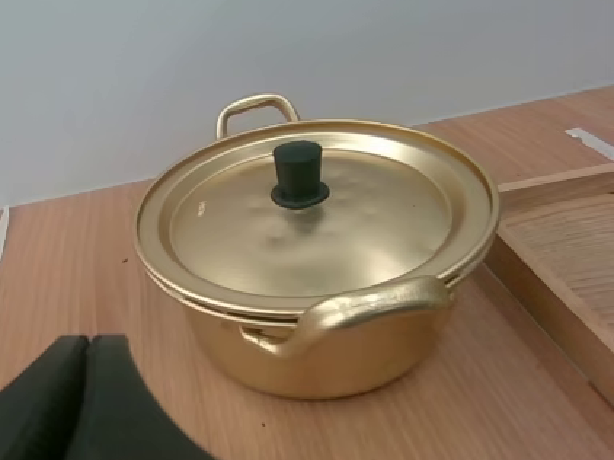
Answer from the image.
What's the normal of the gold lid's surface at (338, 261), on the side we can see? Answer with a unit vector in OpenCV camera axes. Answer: [-0.08, -0.83, -0.55]
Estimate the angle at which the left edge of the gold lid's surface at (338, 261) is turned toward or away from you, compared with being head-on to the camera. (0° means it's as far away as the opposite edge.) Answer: 4° away
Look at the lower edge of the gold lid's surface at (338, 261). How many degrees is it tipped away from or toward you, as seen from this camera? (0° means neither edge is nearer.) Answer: 53° toward
